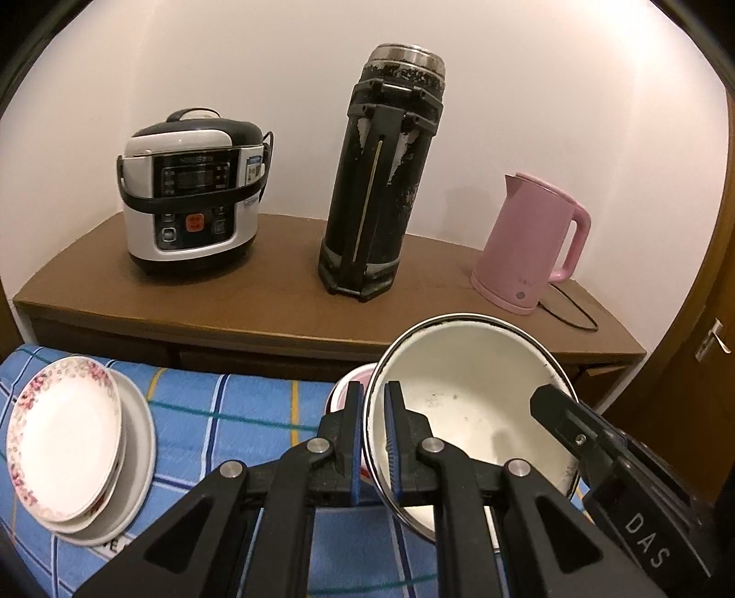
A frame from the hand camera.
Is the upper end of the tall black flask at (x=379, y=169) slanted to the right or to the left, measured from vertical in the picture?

Right

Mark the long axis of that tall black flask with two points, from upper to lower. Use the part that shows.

(x=410, y=44) and (x=351, y=298)

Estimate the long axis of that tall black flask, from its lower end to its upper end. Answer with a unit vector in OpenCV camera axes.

x=0.20, y=-0.85, z=-0.49

